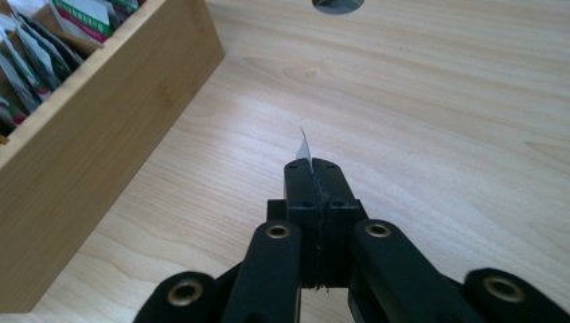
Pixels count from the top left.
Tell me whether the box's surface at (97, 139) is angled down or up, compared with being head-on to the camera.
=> Down.
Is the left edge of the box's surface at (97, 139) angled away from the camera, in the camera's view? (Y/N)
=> N
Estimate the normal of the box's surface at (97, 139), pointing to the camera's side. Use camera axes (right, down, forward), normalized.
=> (0.88, 0.36, -0.31)
